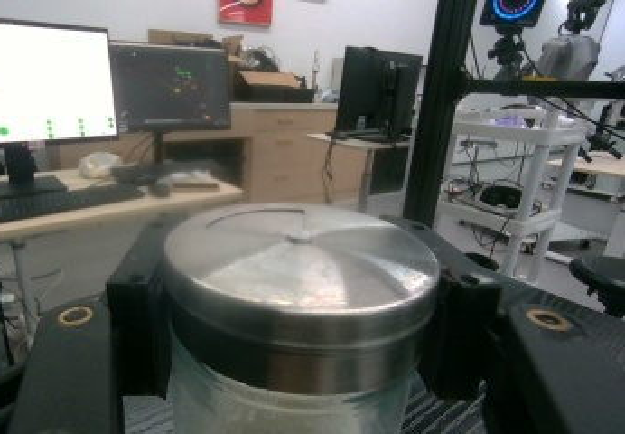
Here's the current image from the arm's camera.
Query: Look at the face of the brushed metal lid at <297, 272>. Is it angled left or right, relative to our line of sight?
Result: right
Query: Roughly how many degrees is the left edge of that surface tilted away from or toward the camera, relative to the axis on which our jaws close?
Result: 1° toward
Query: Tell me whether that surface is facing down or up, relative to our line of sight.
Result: up
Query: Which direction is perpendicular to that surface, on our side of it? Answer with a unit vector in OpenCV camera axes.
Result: [0.08, -0.93, -0.36]
